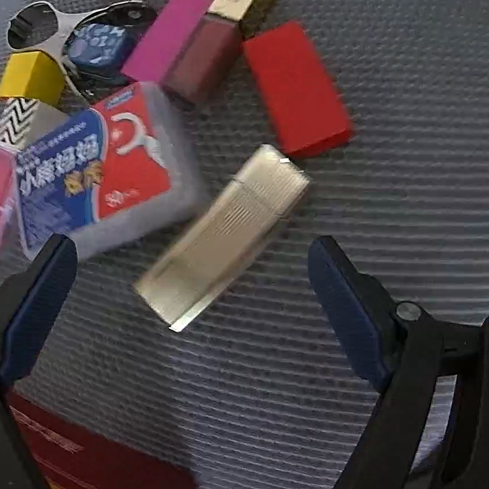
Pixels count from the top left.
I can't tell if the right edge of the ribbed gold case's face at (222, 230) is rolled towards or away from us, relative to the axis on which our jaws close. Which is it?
towards us

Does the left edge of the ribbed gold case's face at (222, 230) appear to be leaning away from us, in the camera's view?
yes

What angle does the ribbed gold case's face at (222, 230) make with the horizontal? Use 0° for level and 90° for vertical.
3°

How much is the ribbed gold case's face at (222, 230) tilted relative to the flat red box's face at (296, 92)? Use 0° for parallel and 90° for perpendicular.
3°

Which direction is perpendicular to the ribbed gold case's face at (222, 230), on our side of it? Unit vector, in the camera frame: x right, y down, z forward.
x=-0.16, y=0.02, z=-0.99

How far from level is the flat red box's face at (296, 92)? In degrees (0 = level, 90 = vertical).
1°

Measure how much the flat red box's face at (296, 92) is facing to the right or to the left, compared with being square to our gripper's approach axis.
to the left by 25°

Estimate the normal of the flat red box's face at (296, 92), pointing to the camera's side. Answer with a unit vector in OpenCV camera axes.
x=-0.21, y=0.00, z=-0.98

